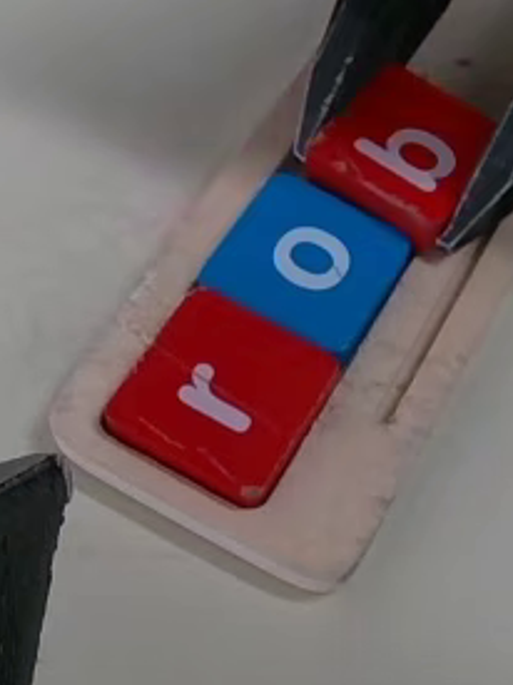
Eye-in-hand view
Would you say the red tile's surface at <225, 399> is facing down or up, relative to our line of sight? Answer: Up.
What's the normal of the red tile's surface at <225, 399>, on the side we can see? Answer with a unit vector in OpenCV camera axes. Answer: [0.02, -0.46, -0.89]
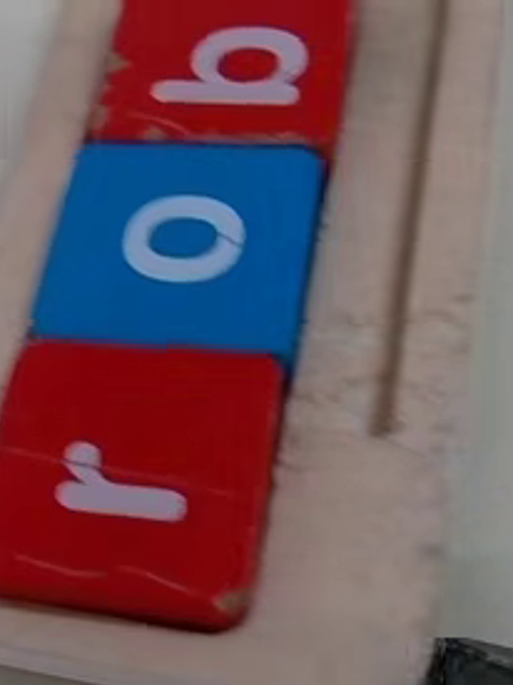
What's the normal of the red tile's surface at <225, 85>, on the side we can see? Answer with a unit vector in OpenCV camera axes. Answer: [0.02, -0.57, -0.82]
